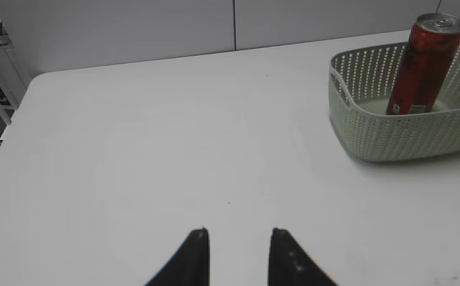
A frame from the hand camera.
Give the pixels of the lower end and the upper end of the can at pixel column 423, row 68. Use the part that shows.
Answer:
column 403, row 118 and column 444, row 13
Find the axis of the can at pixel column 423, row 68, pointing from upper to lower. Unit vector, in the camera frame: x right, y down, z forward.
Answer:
x=0.08, y=0.70, z=0.71
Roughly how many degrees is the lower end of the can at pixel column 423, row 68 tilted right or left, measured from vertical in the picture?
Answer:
21° left.
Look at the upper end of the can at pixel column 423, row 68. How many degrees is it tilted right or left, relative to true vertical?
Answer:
0°.
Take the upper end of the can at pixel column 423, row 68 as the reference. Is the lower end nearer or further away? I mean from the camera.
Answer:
Further away.
